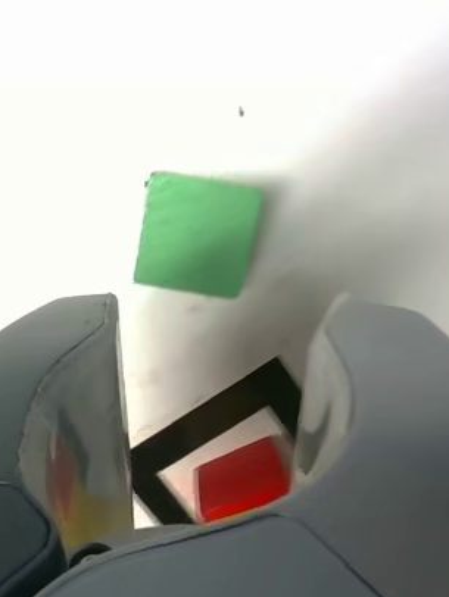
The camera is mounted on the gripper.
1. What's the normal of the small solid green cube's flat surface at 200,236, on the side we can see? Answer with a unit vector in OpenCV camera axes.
(0.11, 0.18, -0.98)
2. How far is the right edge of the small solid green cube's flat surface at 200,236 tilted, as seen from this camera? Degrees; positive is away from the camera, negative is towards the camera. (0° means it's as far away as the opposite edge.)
4
